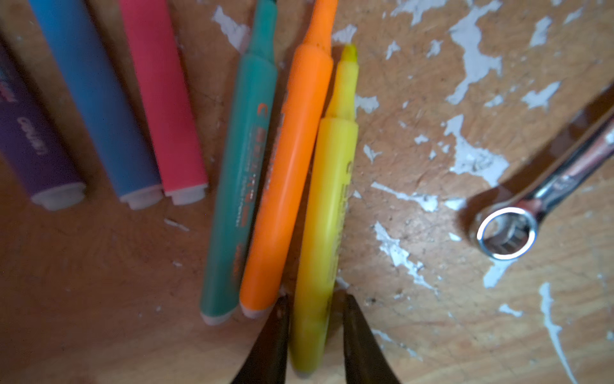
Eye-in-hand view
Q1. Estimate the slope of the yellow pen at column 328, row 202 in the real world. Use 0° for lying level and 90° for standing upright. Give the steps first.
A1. Ends: upper column 352, row 44; lower column 302, row 376
Axis, lower to upper (right, down, forward): [0.15, -0.98, -0.09]
Up: [-0.06, 0.14, -0.99]
Result: 3 degrees.

